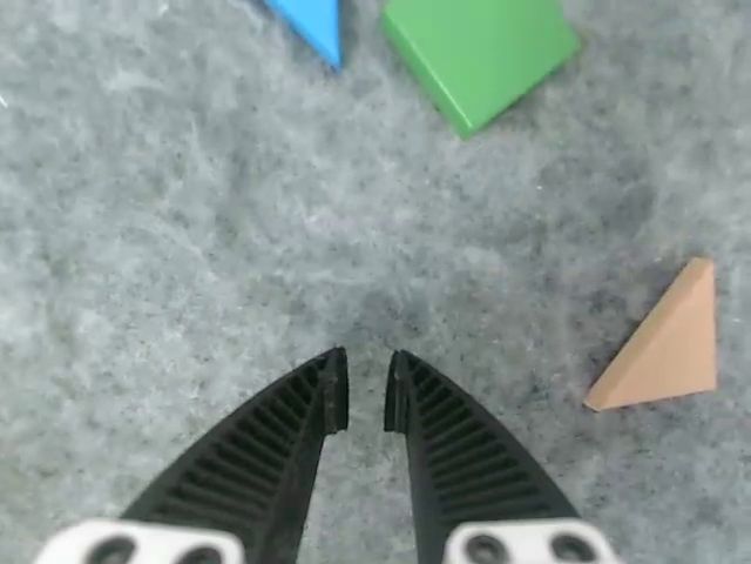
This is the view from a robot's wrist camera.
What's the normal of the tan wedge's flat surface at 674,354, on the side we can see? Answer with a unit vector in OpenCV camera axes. (0.10, 0.11, -0.99)
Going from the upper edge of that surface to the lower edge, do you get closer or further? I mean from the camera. Further
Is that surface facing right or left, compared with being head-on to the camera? Right
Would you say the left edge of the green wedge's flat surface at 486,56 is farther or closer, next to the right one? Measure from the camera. Closer
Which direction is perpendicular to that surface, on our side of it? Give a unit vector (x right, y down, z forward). (0.09, 0.08, -0.99)
